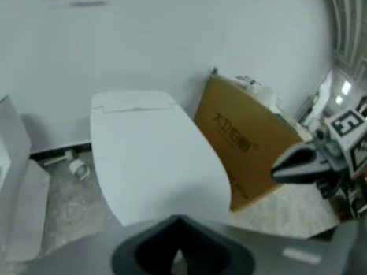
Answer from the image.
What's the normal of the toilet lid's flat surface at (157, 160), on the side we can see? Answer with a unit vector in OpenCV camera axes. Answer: (0.31, -0.72, -0.62)
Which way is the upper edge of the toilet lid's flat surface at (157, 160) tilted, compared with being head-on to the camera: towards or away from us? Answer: away
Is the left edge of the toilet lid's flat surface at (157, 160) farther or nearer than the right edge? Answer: nearer
